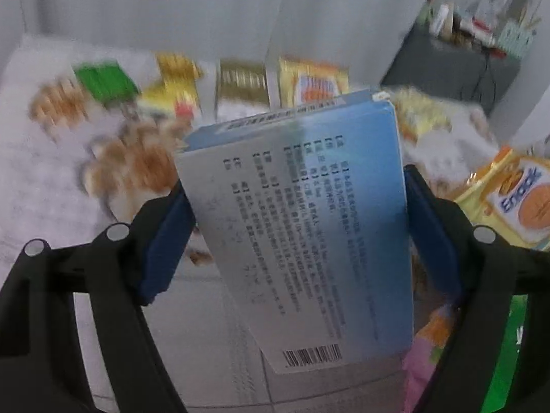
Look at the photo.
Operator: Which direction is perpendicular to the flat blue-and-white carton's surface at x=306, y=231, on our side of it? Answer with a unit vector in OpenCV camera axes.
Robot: [-0.04, 0.46, -0.88]
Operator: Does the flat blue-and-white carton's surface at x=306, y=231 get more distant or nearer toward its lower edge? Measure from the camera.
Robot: more distant
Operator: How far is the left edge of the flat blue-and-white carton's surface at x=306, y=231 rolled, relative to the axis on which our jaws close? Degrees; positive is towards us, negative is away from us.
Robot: 1
